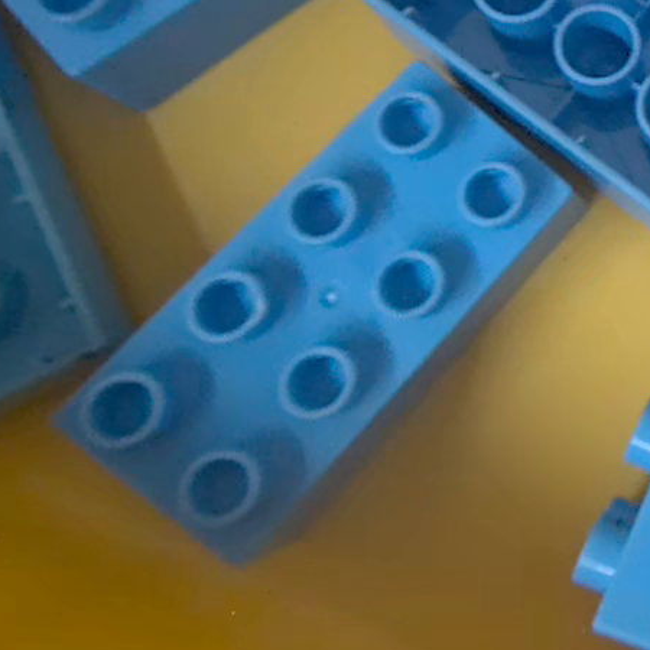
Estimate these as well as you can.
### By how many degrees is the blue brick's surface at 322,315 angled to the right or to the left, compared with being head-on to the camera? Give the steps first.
Normal (right, down, forward): [-0.30, -0.09, -0.95]
Result: 18° to the left.

